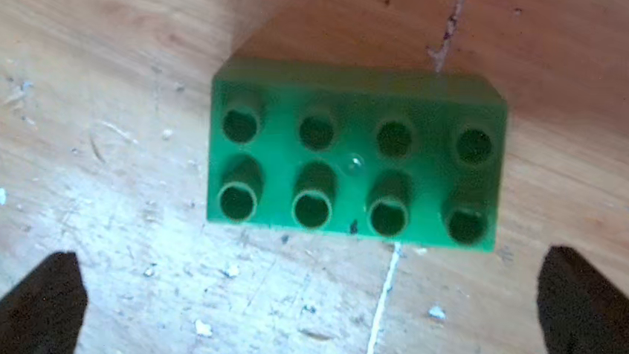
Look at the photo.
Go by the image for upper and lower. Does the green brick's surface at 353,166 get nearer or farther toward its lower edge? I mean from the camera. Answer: farther
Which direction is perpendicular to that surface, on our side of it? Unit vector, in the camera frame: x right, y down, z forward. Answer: x=-0.09, y=0.42, z=-0.90
